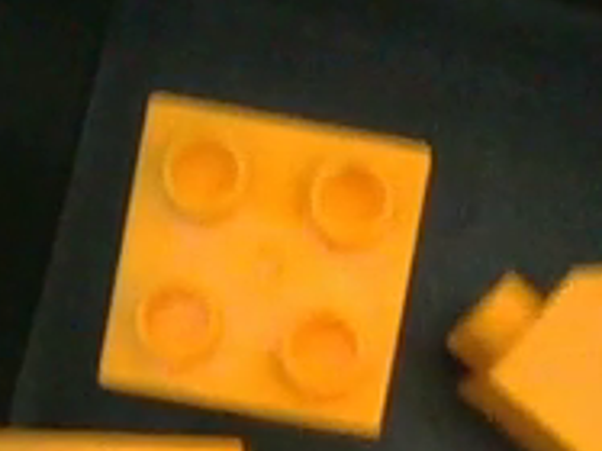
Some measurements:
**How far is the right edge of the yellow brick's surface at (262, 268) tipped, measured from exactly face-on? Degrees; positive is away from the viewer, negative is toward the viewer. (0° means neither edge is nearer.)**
-3

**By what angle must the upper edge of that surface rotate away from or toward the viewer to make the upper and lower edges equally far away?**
turn it 8° toward the viewer

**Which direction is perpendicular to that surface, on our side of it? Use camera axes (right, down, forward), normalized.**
x=-0.02, y=-0.18, z=-0.98

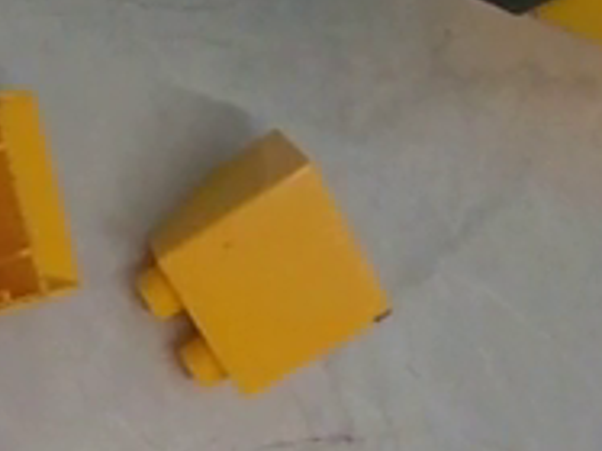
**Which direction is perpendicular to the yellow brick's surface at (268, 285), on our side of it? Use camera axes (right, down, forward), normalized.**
x=0.18, y=0.24, z=-0.95

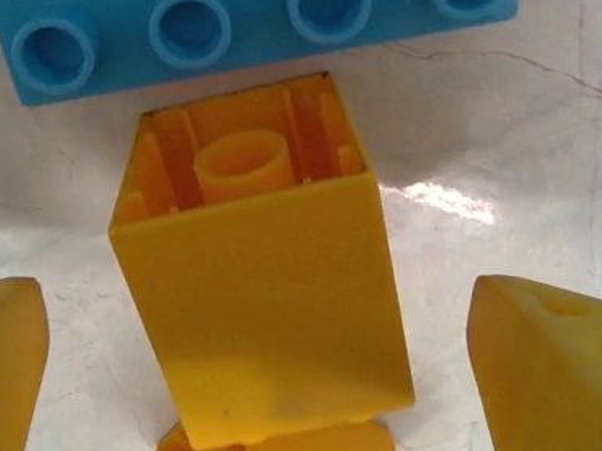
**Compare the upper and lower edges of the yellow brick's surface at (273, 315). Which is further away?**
lower

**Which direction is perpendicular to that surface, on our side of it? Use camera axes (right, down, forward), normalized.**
x=0.13, y=0.58, z=-0.81

